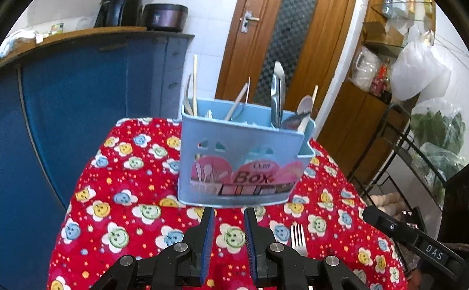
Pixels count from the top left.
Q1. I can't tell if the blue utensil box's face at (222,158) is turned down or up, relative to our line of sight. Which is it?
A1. Down

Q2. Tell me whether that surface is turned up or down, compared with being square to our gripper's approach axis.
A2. Down

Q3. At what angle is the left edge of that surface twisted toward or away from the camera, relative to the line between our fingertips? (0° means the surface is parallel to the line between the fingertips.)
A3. 4° toward the camera

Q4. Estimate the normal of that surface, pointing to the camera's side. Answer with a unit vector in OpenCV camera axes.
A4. x=0.09, y=0.56, z=-0.82

